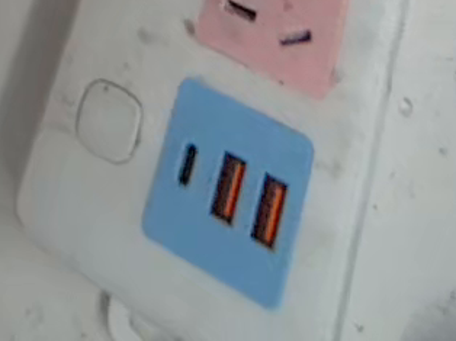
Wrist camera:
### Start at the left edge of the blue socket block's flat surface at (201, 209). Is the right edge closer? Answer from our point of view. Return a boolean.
True

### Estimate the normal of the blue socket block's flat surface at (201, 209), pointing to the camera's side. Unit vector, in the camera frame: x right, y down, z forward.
x=-0.12, y=-0.03, z=-0.99

